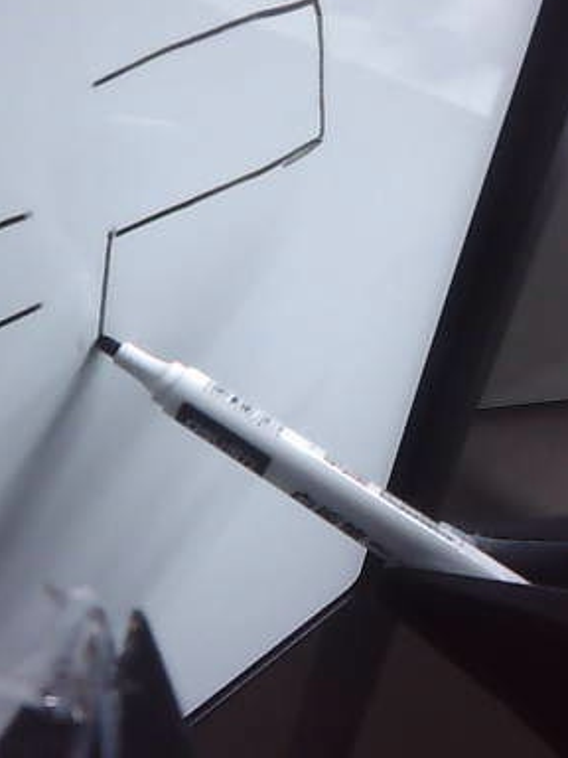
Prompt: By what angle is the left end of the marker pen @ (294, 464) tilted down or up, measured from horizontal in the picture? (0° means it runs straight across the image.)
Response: up by 33 degrees

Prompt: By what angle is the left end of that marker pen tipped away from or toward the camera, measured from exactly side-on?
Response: away from the camera by 1 degree

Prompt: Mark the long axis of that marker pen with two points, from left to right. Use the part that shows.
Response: (99, 339) and (512, 604)

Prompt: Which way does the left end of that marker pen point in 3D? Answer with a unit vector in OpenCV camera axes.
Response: [-0.85, -0.52, 0.07]

